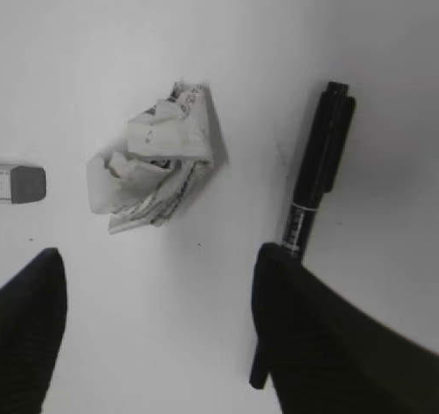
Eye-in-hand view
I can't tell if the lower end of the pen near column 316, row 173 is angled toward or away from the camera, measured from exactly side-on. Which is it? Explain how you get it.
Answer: Ends: lower column 289, row 256; upper column 344, row 84
Axis, upper to lower (right, down, forward): (-0.24, 0.93, 0.28)
Result: away
